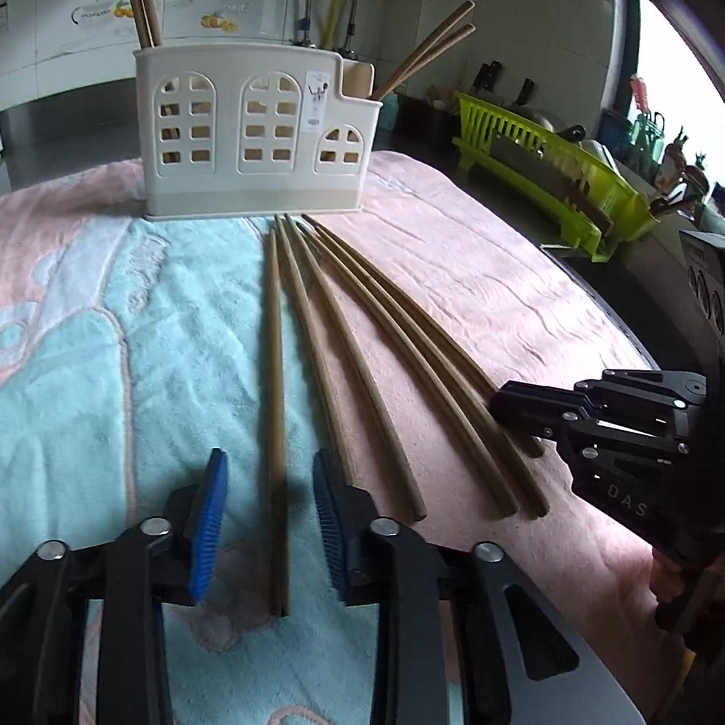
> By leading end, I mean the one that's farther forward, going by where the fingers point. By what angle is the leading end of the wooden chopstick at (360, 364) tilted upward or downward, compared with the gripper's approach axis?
37° upward
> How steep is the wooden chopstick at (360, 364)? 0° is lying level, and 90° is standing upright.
1°
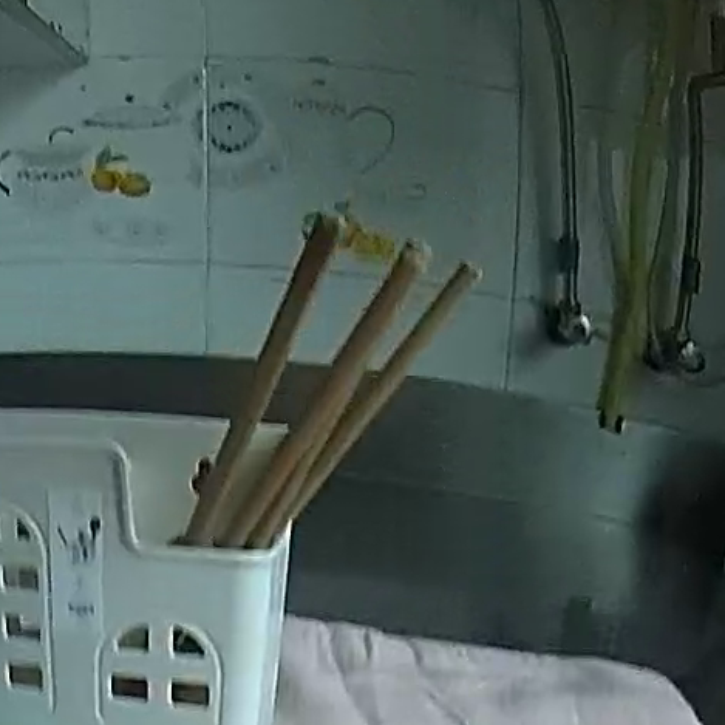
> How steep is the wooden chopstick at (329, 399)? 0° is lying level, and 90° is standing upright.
56°
